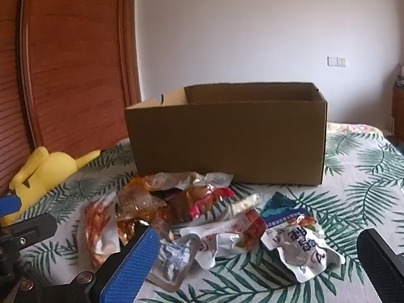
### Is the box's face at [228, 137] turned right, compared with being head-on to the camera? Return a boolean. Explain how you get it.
Normal (right, down, forward): (-0.34, 0.42, -0.84)
Result: False

